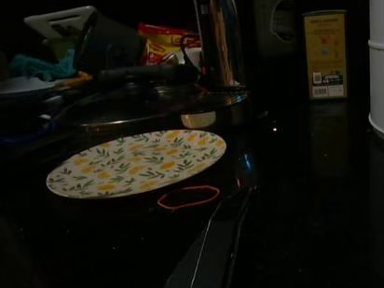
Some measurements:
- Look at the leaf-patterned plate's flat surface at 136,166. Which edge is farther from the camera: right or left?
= left
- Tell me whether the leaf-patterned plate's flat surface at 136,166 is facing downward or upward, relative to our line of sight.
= up
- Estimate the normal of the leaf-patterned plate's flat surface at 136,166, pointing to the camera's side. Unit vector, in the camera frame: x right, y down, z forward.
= (-0.17, -0.93, -0.33)
